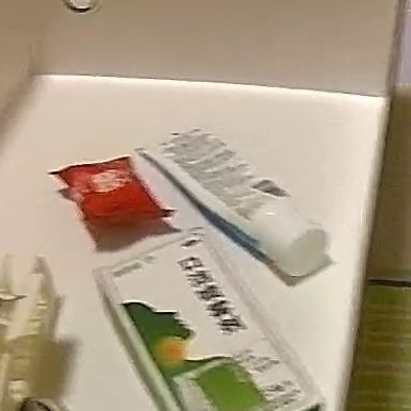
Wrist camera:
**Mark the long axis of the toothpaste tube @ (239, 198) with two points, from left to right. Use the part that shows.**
(158, 128) and (321, 269)

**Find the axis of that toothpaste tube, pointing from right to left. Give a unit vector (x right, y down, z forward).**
x=-0.49, y=-0.46, z=0.74

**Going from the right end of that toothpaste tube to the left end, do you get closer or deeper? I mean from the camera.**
Deeper.

